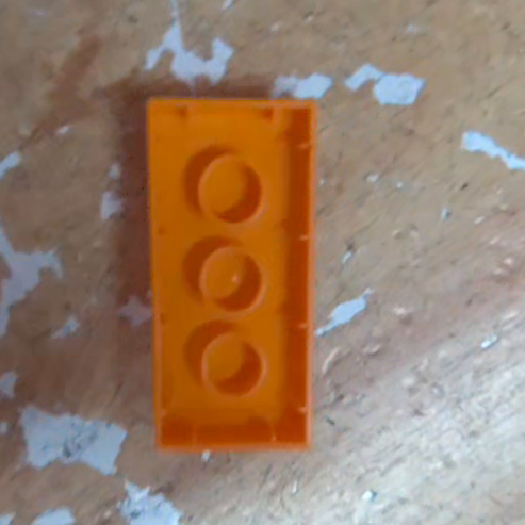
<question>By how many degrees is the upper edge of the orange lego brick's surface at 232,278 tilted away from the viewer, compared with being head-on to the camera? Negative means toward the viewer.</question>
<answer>-4</answer>
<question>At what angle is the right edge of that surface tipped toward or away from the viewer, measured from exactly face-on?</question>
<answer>away from the viewer by 1 degree</answer>
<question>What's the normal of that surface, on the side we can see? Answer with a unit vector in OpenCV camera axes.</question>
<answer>x=0.05, y=0.05, z=-1.00</answer>
